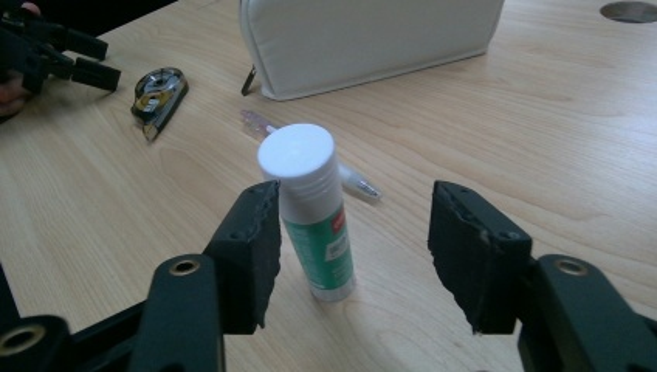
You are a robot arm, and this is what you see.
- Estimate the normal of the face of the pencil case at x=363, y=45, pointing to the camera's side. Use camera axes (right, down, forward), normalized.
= x=0.26, y=0.78, z=-0.56
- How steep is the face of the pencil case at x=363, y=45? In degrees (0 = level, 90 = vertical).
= 82°
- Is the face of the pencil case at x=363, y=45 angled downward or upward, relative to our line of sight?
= down
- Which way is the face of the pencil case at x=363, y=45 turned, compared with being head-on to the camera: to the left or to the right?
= right
